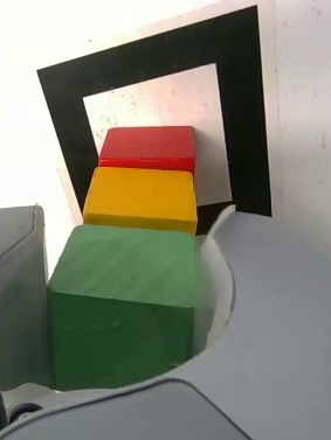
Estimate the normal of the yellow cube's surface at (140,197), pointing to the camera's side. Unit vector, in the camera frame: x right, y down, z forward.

[0.07, -0.83, -0.55]

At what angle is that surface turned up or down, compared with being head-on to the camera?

Up by 59°.

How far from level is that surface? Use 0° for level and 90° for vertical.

87°.

